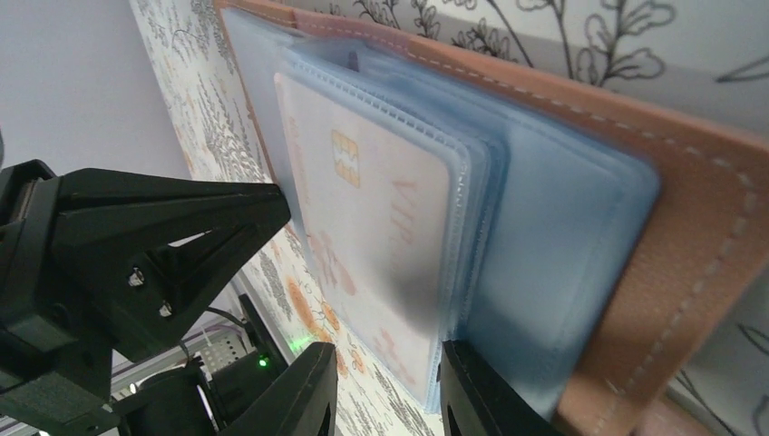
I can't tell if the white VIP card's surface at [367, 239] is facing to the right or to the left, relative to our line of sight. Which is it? To the left.
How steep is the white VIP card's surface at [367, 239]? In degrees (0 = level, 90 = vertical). 4 deg.
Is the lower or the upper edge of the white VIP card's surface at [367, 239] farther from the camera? The lower edge.
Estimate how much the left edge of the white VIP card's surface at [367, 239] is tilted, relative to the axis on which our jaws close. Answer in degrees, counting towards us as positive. -49
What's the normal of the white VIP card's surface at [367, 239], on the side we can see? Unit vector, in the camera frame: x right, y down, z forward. x=-0.77, y=0.37, z=-0.53
